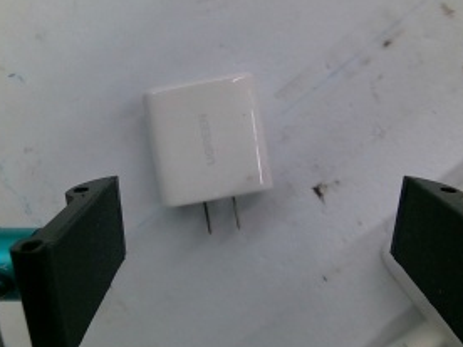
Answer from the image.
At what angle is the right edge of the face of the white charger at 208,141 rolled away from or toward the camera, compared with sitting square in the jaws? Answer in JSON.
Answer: {"direction": "toward", "degrees": 1}
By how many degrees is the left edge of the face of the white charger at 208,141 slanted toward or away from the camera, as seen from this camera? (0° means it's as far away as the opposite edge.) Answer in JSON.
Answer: {"direction": "away", "degrees": 4}
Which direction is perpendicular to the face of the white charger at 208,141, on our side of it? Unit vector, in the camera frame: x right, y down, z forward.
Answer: (0.00, 0.01, -1.00)
